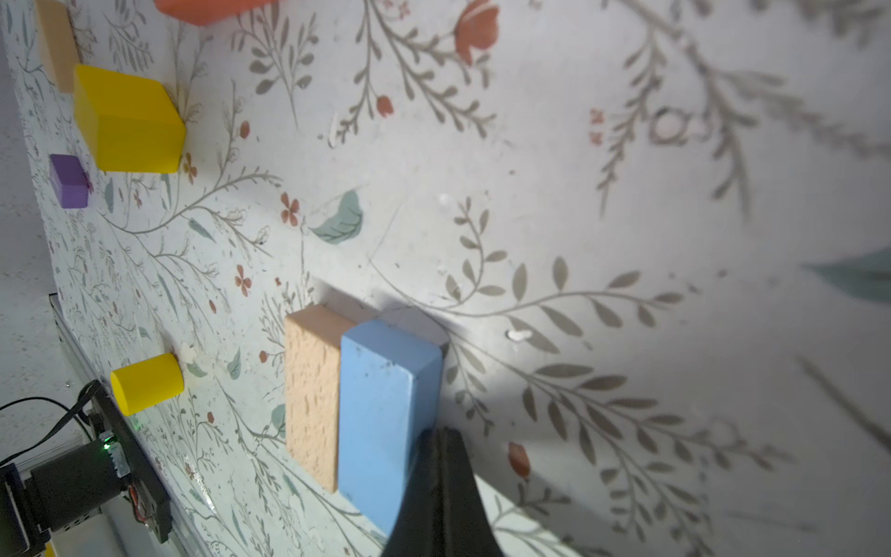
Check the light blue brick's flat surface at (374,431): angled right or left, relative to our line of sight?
left
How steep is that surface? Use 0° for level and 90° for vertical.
1°
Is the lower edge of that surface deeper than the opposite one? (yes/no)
yes
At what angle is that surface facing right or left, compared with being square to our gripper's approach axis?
32° left
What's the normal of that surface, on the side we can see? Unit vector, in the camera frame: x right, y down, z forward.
x=-0.50, y=0.20, z=-0.84
